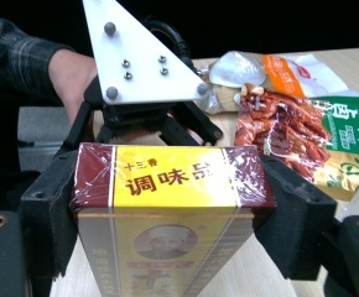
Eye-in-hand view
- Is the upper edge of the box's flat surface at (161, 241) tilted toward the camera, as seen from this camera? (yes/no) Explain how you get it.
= Normal (right, down, forward): [0.14, 0.74, -0.66]
Result: yes
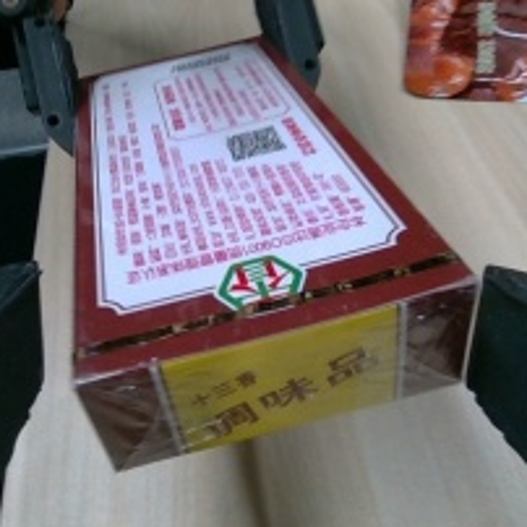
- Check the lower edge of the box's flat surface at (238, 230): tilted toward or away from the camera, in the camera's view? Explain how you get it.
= Normal (right, down, forward): [-0.08, -0.71, -0.70]
Result: toward the camera
